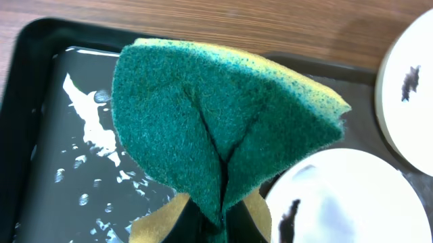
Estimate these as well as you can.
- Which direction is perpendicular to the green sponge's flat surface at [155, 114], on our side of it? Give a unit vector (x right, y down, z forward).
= (-0.14, 0.37, -0.92)
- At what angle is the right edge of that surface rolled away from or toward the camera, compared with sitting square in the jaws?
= 8° toward the camera
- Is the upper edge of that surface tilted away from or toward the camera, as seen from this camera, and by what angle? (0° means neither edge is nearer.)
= 22° toward the camera
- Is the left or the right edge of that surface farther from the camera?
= The left edge
